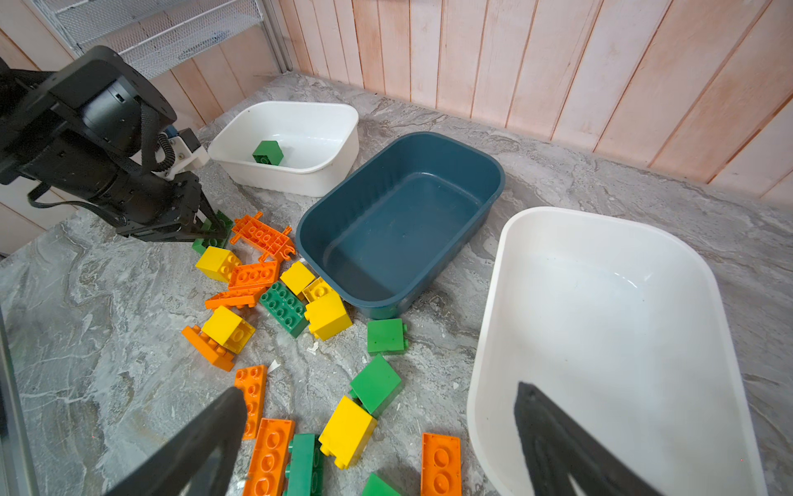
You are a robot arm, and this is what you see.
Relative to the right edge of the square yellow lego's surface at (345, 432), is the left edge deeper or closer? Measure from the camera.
Deeper

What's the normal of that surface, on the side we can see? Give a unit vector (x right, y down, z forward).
x=-0.12, y=-0.57, z=-0.81

